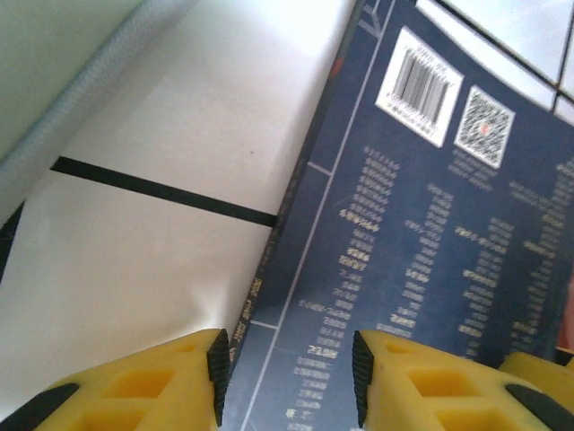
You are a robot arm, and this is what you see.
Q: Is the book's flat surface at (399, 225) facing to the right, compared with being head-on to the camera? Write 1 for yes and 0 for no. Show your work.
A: Normal (right, down, forward): x=0.40, y=0.00, z=-0.91
Result: 1
